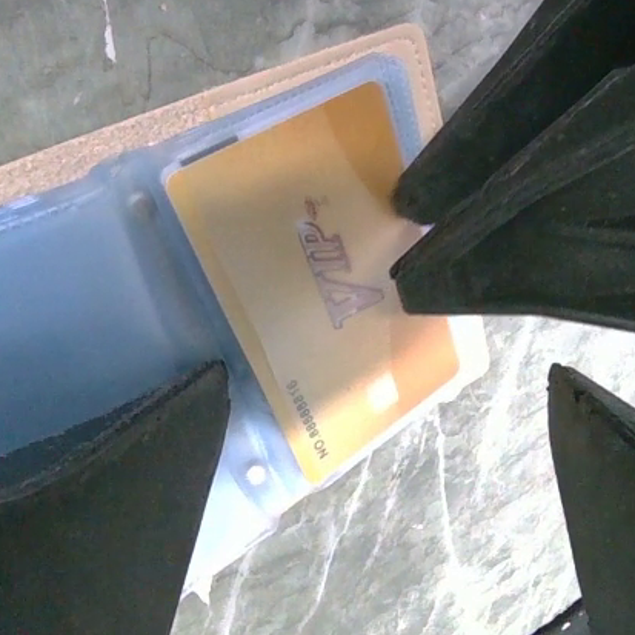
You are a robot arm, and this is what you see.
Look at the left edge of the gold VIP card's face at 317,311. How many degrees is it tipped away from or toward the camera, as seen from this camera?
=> 29° toward
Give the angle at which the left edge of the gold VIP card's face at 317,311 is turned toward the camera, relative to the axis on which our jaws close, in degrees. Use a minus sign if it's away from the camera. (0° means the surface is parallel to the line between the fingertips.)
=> 36
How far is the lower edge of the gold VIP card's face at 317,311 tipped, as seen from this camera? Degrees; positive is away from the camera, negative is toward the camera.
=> 18
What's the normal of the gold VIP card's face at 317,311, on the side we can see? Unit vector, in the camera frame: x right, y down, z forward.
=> [0.47, 0.28, -0.84]
